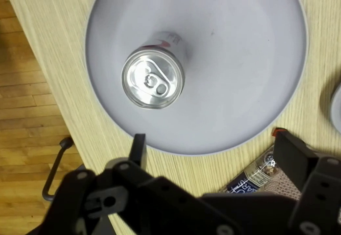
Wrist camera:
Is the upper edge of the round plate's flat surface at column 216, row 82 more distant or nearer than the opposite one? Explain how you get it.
Normal (right, down, forward): x=-0.06, y=0.44, z=-0.89
Result: nearer
